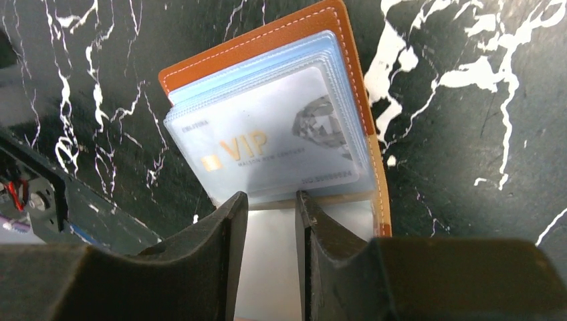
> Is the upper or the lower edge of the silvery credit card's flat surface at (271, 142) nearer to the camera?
Upper
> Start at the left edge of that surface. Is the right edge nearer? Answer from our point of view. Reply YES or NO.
YES
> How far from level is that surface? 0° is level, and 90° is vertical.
8°
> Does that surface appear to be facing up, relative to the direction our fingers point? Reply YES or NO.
YES
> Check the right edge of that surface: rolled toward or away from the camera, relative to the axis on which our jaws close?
Toward
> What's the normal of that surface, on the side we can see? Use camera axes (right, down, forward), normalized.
x=-0.34, y=0.49, z=-0.80
